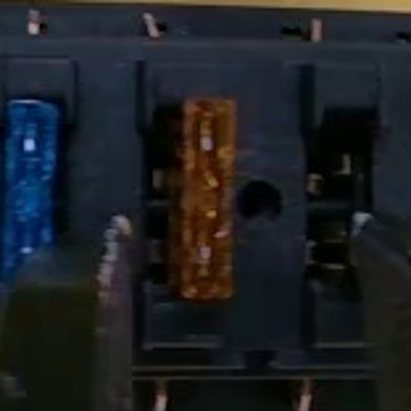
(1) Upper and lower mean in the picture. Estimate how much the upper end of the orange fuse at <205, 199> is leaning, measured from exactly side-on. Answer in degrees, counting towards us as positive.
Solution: -5
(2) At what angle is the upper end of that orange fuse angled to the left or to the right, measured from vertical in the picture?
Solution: 4° right
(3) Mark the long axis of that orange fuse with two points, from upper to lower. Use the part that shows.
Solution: <212, 99> and <197, 299>
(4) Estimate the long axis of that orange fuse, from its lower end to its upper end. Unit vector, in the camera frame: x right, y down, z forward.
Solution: (0.07, -0.99, 0.08)
